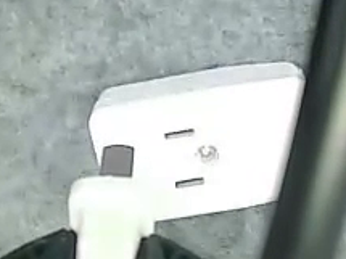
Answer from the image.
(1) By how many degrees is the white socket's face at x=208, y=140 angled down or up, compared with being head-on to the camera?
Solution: Down by 23 deg.
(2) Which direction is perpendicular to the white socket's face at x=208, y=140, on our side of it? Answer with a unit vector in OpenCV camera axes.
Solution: (-0.01, 0.38, -0.92)
